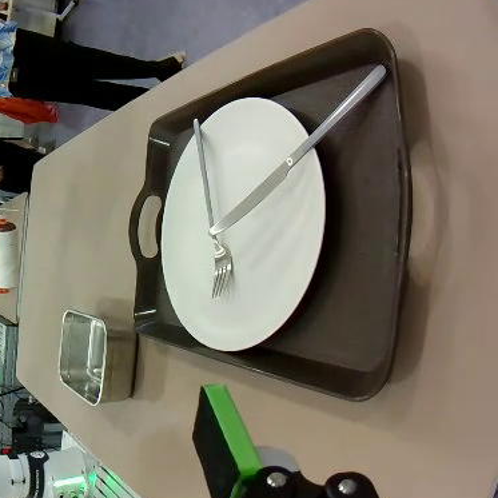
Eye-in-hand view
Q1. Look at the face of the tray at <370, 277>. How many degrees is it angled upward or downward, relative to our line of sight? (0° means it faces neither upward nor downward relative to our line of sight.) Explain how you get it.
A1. Normal (right, down, forward): [-0.70, -0.09, -0.71]
Result: upward by 4 deg

